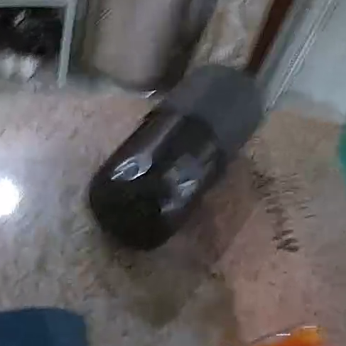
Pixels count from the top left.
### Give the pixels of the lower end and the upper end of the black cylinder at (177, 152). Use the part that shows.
(111, 236) and (244, 72)

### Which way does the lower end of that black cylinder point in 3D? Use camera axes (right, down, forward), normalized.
[-0.47, 0.62, -0.64]

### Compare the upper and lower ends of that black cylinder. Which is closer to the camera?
The lower end

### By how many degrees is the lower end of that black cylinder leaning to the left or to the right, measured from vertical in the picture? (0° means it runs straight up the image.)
To the left by 39°

